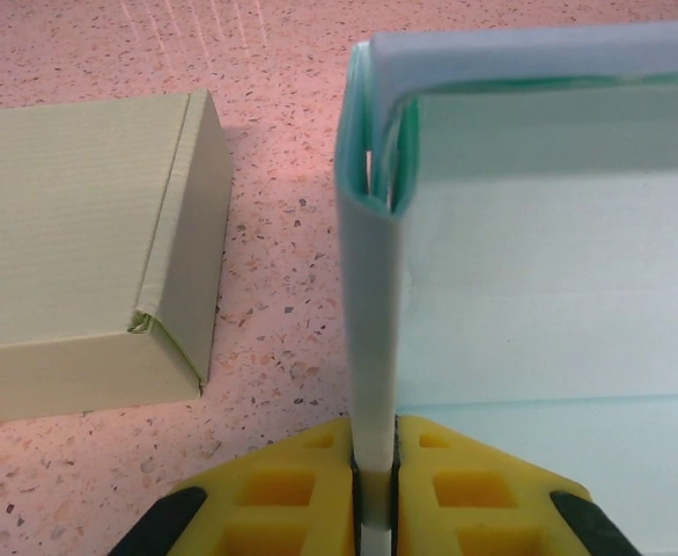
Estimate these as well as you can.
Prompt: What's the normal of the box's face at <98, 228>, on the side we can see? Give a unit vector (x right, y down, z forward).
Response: x=-0.09, y=-0.58, z=-0.81

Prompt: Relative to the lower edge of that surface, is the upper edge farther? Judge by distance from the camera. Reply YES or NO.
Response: YES

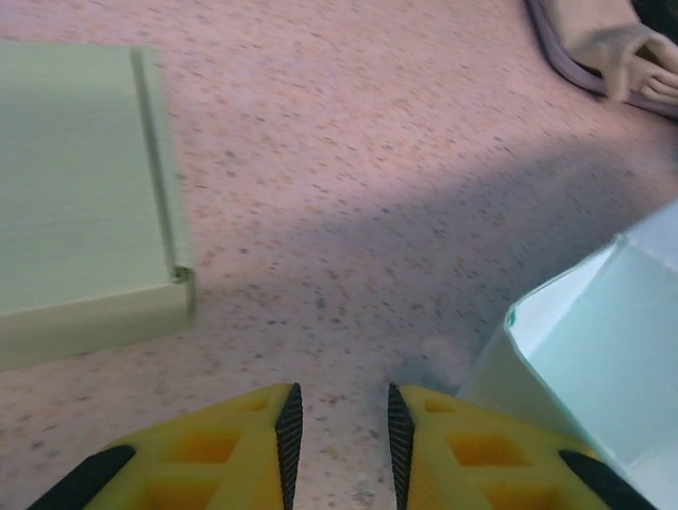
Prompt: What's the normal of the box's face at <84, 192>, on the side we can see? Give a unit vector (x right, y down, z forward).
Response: x=0.28, y=-0.47, z=-0.84

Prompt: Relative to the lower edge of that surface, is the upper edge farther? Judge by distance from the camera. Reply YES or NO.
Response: YES

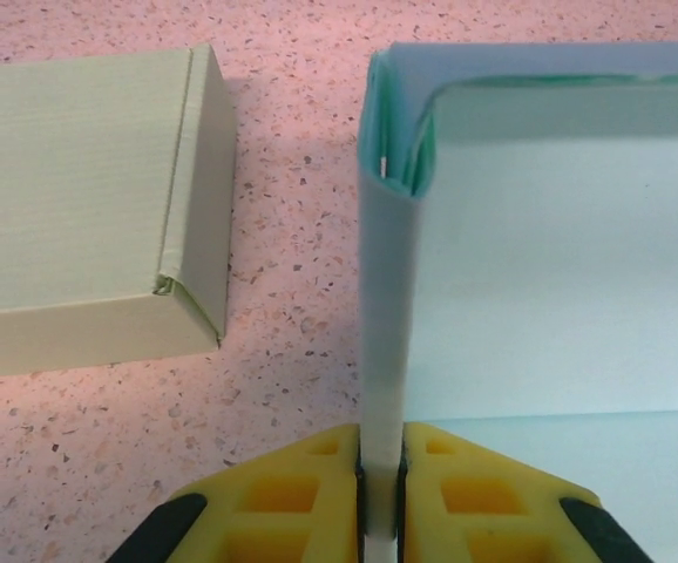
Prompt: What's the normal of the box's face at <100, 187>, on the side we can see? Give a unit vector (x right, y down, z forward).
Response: x=-0.10, y=-0.47, z=-0.88

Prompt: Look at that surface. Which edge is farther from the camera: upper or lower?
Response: the upper edge

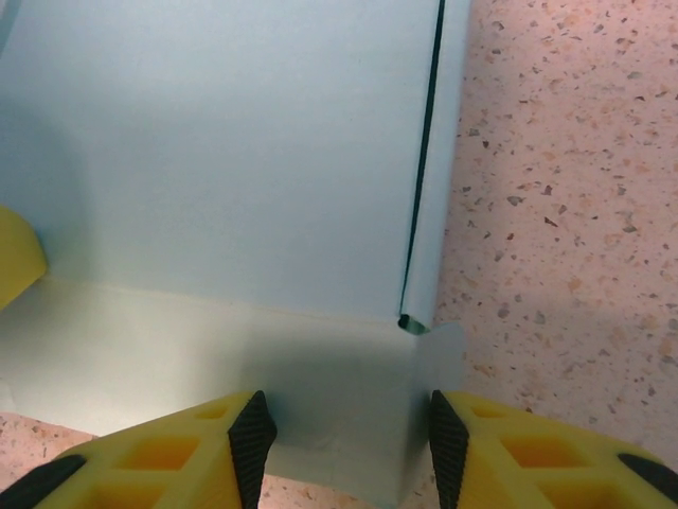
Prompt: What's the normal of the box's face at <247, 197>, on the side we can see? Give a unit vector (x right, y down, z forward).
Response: x=-0.22, y=-0.20, z=-0.95

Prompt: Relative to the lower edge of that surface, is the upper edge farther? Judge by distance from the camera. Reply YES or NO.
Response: YES

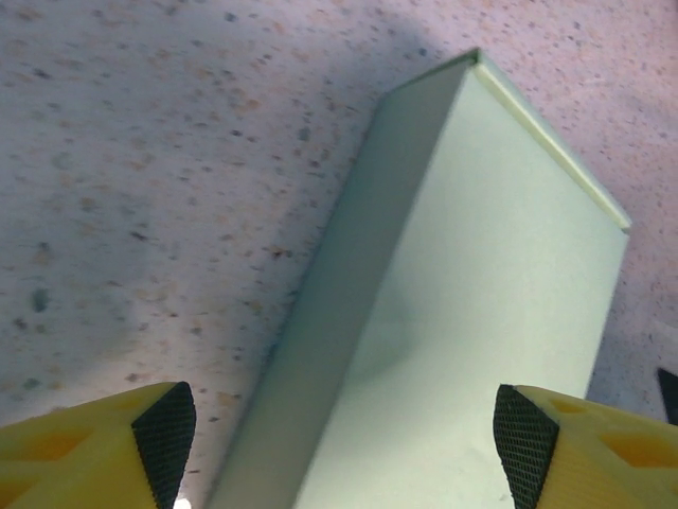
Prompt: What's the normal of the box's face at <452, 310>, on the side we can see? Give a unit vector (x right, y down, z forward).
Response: x=0.50, y=0.03, z=-0.87

